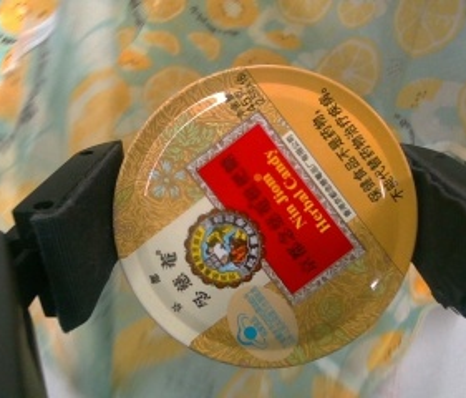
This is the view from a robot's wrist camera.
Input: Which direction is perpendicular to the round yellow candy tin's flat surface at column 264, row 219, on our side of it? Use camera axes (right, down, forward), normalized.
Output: [-0.01, 0.03, -1.00]
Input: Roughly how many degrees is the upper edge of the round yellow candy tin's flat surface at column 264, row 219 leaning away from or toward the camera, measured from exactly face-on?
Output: 5 deg toward
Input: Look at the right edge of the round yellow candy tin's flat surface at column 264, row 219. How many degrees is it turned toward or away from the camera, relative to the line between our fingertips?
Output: 0 deg
